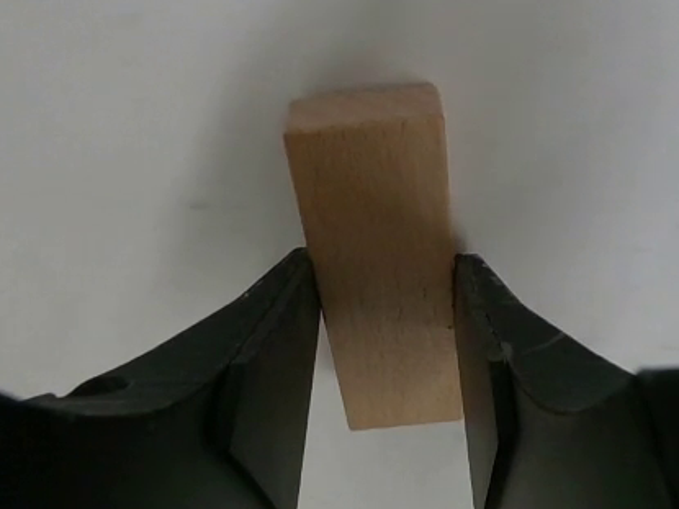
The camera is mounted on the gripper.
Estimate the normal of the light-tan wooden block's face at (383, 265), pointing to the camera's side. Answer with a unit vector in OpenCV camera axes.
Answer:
[-0.05, 0.61, -0.79]
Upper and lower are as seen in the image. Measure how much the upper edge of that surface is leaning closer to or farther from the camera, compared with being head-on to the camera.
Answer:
39° closer to the camera
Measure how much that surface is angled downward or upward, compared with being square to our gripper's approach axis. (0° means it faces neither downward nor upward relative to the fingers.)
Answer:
19° upward
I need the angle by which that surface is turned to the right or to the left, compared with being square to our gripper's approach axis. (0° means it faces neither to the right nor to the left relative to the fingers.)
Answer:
2° to the right
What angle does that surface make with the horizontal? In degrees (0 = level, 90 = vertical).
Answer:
8°
